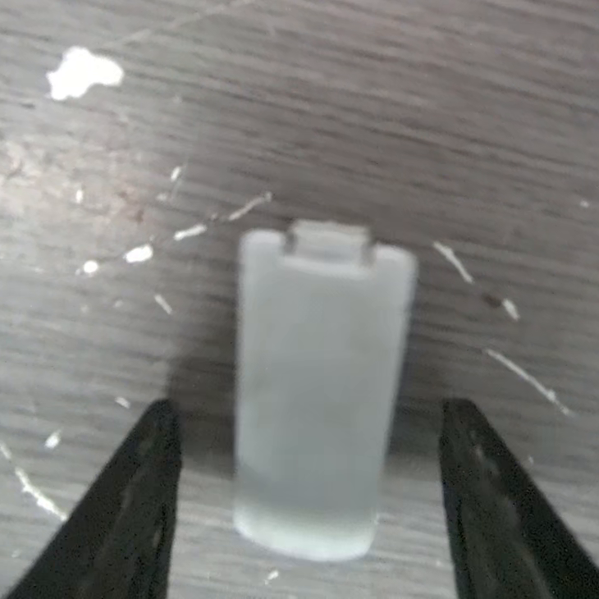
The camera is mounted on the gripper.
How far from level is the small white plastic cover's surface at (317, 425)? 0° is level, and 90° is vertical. 1 degree
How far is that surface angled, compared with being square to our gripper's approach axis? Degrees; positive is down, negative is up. -11
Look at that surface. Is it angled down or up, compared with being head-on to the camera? down
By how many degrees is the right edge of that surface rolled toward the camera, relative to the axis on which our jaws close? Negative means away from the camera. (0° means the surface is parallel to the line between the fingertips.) -1
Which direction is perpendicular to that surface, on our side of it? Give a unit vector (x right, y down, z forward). (0.01, 0.55, -0.83)
